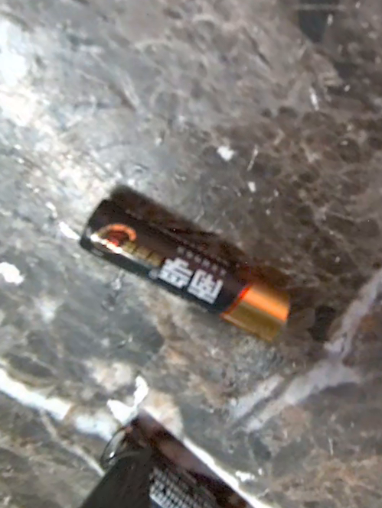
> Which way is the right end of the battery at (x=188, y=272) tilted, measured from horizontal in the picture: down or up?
Down.
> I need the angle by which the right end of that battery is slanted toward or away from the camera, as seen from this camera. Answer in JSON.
{"direction": "away", "degrees": 5}
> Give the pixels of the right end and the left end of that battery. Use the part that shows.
(x=284, y=324) and (x=89, y=219)
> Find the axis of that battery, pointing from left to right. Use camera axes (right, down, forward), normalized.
(0.89, 0.46, 0.07)
